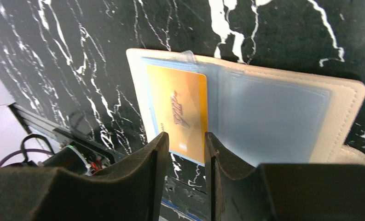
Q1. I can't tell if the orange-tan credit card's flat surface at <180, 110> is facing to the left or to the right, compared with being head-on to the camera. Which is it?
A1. to the left

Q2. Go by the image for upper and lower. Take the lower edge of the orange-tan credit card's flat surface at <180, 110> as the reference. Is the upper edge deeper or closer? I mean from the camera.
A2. closer

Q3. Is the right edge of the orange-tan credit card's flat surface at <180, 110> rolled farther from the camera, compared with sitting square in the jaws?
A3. no

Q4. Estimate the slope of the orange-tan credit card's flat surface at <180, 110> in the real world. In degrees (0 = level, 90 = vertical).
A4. 2°

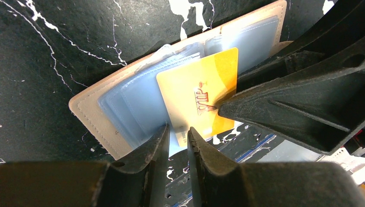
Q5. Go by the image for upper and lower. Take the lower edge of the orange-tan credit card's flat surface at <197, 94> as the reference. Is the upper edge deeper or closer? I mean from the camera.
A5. closer

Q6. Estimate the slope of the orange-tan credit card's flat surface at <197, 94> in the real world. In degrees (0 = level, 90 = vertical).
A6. 13°

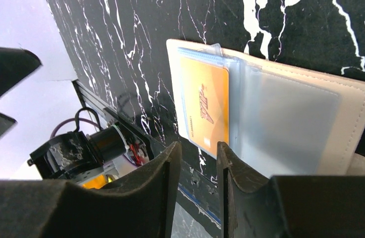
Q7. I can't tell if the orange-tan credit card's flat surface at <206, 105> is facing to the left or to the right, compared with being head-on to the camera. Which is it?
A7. to the left

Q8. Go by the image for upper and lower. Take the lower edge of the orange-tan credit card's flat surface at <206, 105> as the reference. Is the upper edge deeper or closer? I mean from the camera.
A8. closer

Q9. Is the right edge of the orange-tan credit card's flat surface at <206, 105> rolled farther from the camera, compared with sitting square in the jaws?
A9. no

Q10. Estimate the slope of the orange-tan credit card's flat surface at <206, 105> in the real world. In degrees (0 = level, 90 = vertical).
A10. 0°

